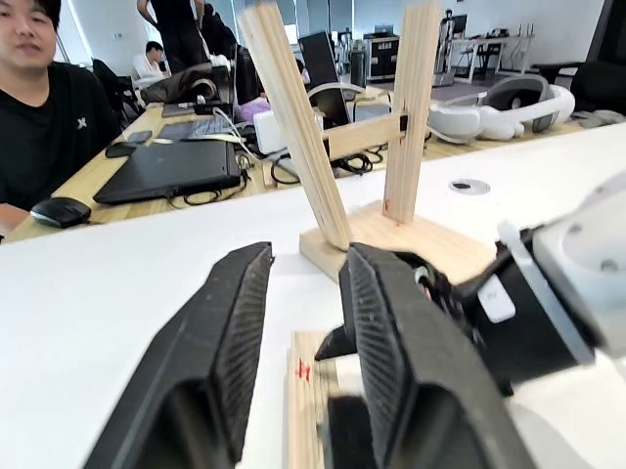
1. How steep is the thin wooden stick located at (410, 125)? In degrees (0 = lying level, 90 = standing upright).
76 deg.
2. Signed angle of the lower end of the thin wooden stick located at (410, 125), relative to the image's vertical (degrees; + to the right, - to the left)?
-6
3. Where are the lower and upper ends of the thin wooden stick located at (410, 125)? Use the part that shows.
(399, 222) and (423, 3)
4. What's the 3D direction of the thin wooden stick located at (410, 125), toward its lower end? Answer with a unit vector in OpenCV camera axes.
[-0.01, 0.95, 0.32]
